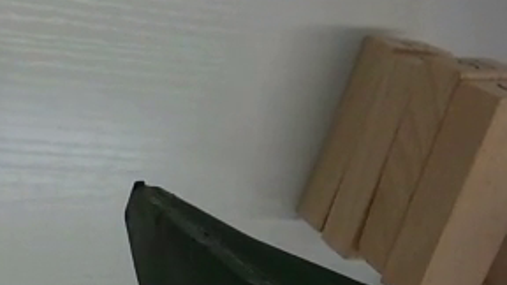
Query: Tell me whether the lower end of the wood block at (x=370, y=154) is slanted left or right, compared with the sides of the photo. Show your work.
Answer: Ends: lower (x=333, y=252); upper (x=408, y=53)
Result: Left
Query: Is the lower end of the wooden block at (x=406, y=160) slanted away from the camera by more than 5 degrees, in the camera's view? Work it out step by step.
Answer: Ends: lower (x=366, y=266); upper (x=446, y=50)
Axis, upper to lower (right, down, forward): x=-0.25, y=0.92, z=0.31
Result: Yes
